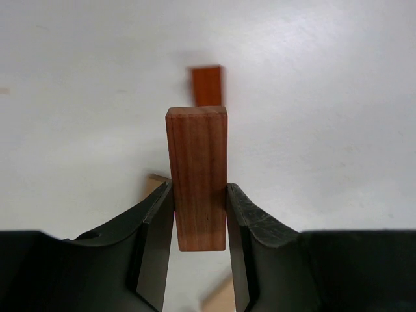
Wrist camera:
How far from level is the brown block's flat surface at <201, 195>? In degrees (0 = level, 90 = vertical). 13°
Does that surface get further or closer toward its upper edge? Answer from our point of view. closer
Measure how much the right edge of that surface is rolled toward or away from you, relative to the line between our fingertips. away from me by 1°
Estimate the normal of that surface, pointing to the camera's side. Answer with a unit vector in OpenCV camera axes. x=0.01, y=0.44, z=-0.90
